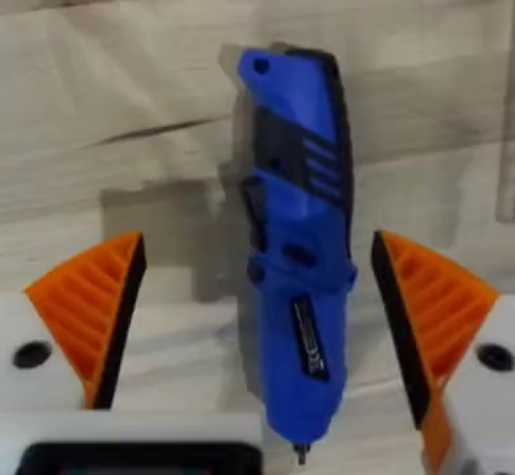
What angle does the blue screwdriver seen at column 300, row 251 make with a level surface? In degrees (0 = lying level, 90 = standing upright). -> 3°
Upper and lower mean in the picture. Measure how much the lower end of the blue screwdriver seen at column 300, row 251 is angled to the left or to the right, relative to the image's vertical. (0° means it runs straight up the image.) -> 0°
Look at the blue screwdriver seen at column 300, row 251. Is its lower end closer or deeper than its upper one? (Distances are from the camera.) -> deeper
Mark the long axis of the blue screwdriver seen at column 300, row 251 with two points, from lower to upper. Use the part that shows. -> column 302, row 463 and column 298, row 46
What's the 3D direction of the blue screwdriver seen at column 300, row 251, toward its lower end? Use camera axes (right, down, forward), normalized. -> [0.03, 0.96, 0.29]
